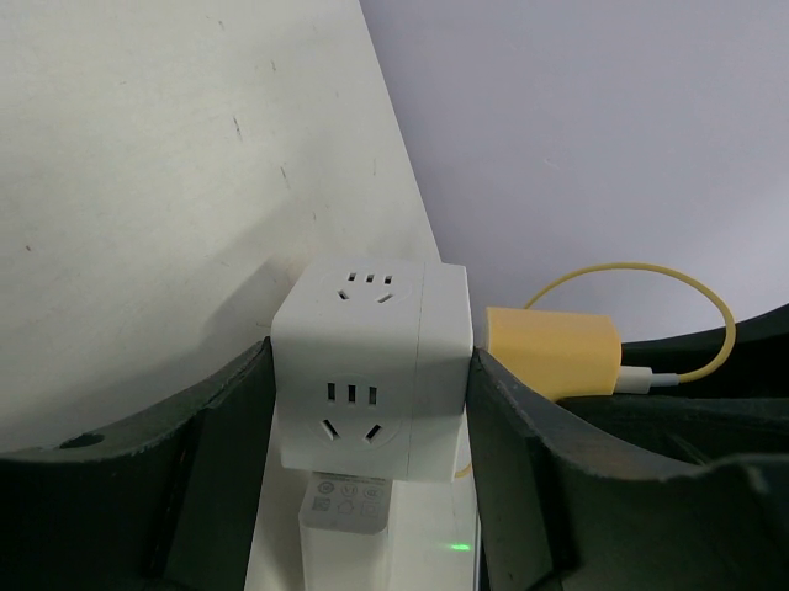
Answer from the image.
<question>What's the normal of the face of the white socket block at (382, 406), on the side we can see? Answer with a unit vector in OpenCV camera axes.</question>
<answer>(-0.06, 0.45, -0.89)</answer>
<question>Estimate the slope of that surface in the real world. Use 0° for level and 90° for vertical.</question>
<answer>82 degrees.</answer>
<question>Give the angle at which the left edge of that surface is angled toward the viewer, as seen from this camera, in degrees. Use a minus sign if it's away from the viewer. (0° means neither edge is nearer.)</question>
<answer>-6</answer>
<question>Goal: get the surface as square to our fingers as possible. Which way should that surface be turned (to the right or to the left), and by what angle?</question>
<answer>Turn it right by 3 degrees.</answer>
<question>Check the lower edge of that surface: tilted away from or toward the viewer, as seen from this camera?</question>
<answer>Away.</answer>
